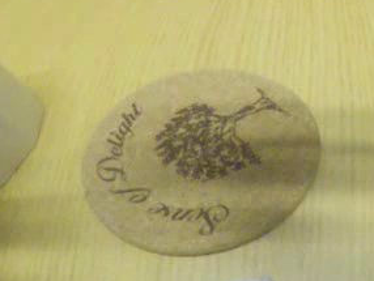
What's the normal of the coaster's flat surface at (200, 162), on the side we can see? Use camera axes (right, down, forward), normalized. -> (-0.20, -0.57, -0.79)
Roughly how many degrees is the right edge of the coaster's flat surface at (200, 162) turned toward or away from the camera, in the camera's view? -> 12° toward the camera.
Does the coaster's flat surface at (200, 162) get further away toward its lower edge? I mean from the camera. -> No.
